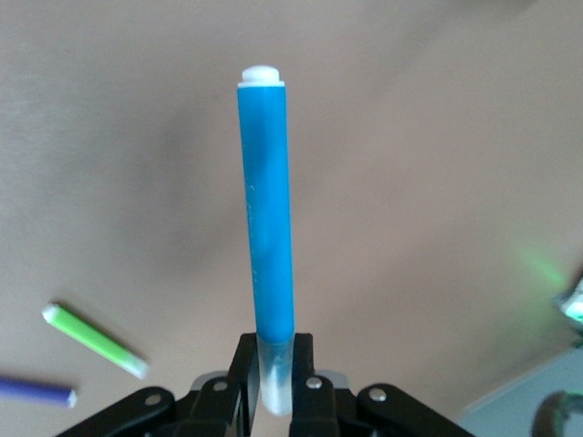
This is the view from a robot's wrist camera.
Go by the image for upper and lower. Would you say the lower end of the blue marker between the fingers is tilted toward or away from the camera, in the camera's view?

Away

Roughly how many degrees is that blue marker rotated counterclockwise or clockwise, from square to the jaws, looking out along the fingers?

Counterclockwise by 1 degree

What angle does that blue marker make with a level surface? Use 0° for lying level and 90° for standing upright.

15 degrees

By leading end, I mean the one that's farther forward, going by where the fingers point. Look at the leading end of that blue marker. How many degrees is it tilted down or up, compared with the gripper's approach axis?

Down by 75 degrees

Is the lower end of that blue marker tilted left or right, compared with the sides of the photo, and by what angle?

Right by 4 degrees

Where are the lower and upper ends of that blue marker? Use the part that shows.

(x=282, y=415) and (x=260, y=65)

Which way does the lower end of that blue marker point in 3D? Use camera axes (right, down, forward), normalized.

(0.04, 0.93, 0.37)

